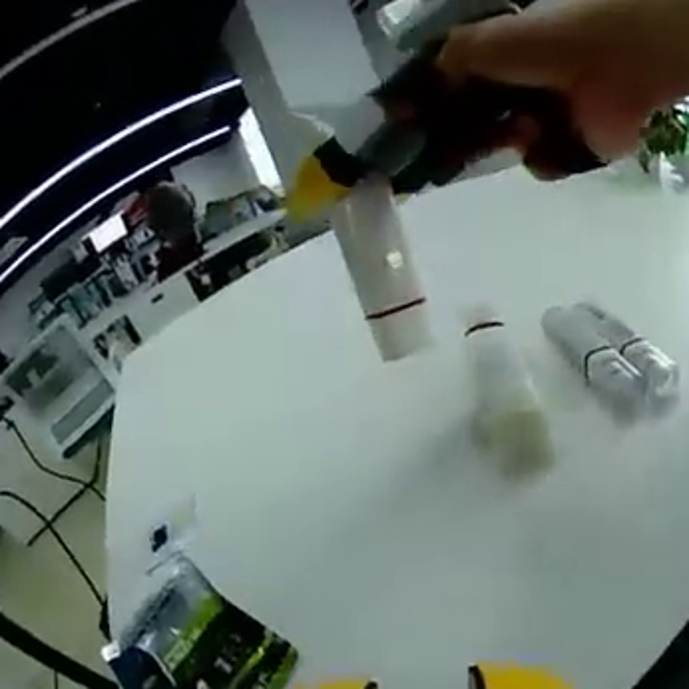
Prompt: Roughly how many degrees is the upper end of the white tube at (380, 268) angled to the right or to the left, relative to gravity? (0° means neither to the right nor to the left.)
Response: Right by 1°.

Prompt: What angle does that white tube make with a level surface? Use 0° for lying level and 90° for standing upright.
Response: 72°.

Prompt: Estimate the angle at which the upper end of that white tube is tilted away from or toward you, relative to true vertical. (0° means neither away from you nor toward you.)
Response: Away by 18°.

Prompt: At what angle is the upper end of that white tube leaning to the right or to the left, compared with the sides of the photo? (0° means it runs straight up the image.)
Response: Left by 19°.

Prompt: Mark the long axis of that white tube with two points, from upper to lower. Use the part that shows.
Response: (350, 183) and (409, 355)

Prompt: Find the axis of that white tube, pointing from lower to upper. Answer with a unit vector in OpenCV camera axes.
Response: x=-0.35, y=-0.93, z=-0.12

